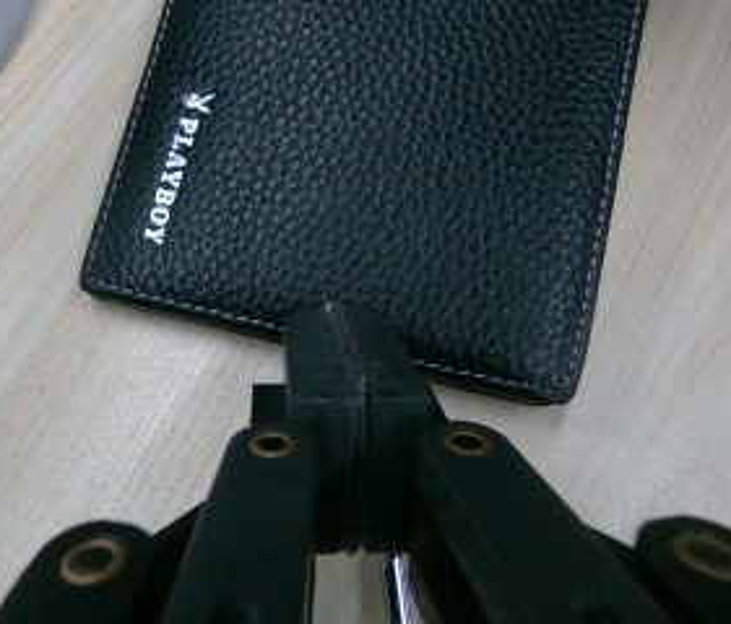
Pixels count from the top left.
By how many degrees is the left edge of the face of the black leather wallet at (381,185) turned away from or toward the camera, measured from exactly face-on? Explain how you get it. Normal (right, down, forward): [0.09, -0.20, -0.97]
Result: 7 degrees toward.
